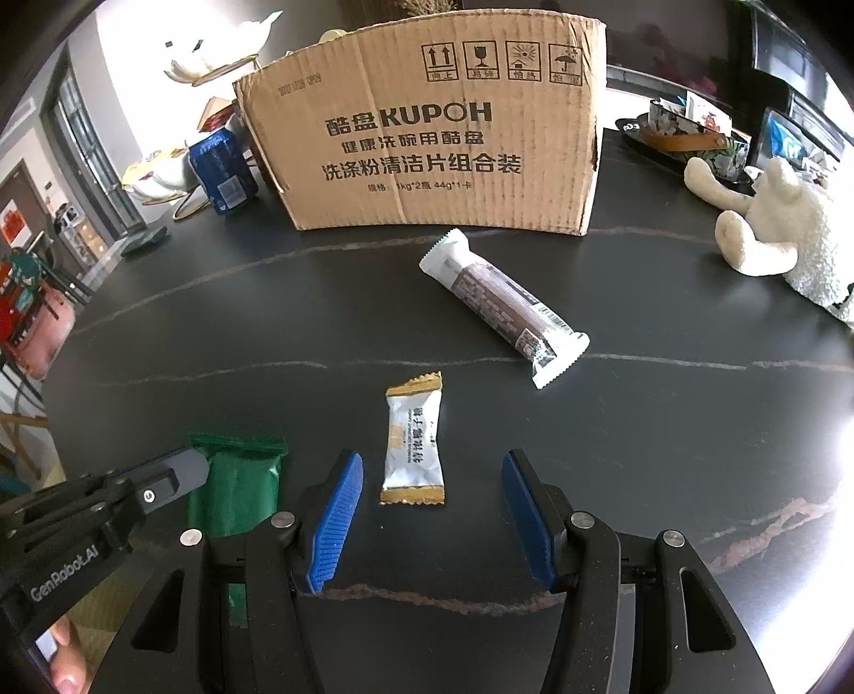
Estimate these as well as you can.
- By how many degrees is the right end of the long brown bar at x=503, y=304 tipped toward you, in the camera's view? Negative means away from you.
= 33
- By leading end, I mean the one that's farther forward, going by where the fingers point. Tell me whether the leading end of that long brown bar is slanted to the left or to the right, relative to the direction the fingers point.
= left
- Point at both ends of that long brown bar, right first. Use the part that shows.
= x=571, y=366 and x=432, y=246
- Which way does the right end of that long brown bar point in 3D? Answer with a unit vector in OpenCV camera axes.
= (0.54, 0.63, -0.56)
